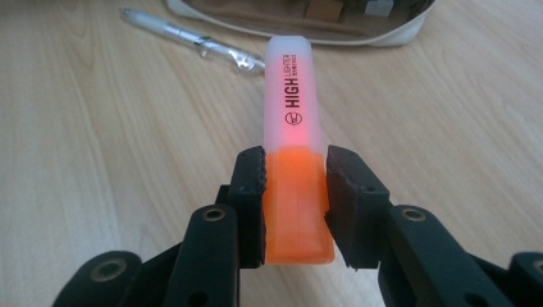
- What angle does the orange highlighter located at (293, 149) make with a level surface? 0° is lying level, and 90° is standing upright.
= 8°
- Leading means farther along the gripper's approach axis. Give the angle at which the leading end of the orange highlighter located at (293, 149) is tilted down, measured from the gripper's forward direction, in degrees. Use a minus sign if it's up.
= -38
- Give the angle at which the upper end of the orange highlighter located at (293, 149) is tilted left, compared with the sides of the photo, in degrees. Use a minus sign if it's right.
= 3
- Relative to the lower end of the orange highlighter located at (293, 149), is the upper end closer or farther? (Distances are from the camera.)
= farther
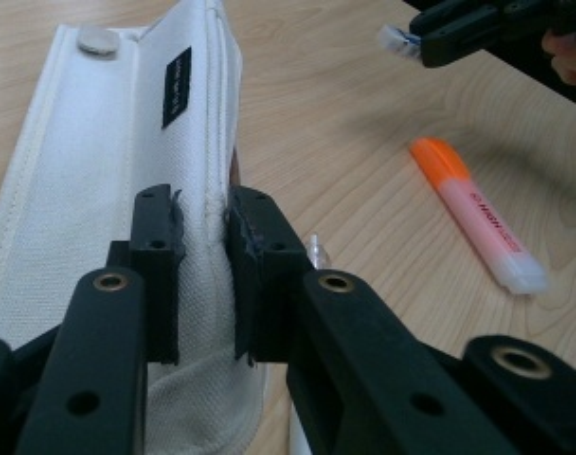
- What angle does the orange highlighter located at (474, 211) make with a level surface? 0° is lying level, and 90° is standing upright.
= 0°
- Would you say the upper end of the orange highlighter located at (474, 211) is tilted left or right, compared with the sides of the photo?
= left
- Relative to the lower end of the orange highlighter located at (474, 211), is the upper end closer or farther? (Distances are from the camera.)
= farther
